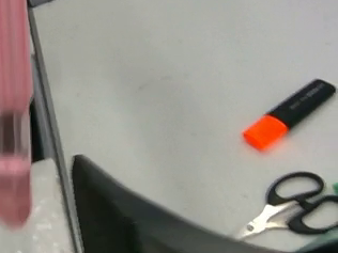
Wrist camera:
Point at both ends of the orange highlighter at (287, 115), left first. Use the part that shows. (249, 144) and (329, 83)
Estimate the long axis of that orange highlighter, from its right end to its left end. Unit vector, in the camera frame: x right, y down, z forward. x=-0.72, y=0.57, z=-0.39
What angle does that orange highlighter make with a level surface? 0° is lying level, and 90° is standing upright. 1°
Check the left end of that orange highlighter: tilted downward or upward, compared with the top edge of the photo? down
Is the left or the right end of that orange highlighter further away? right
